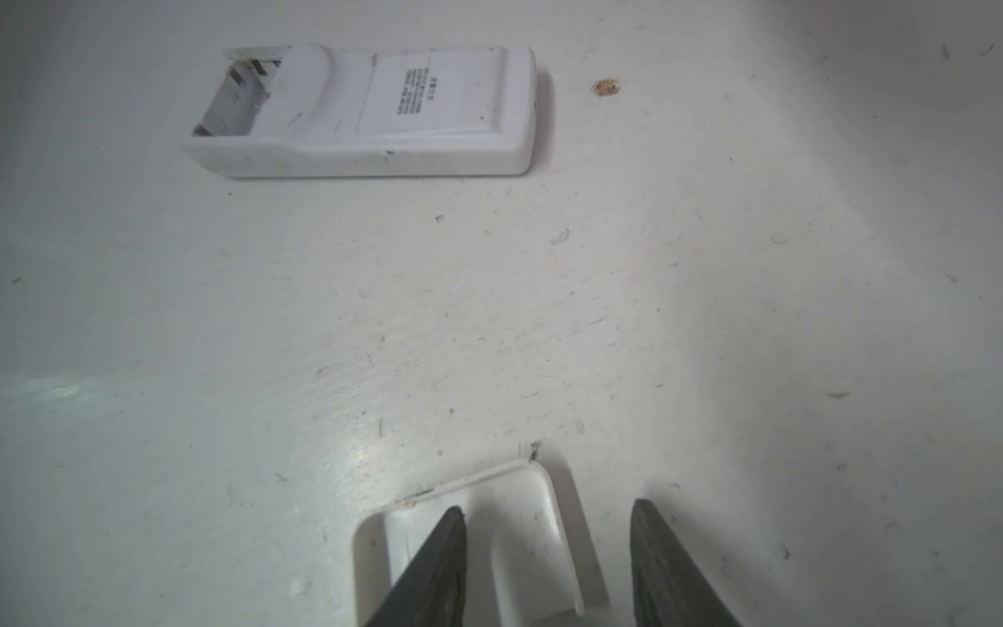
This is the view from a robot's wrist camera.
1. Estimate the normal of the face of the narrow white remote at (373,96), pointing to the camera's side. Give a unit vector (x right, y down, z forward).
x=-0.15, y=-0.39, z=-0.91
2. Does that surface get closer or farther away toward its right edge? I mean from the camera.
Closer.
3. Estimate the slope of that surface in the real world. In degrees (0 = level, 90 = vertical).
2 degrees.
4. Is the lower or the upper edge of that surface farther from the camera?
Upper.
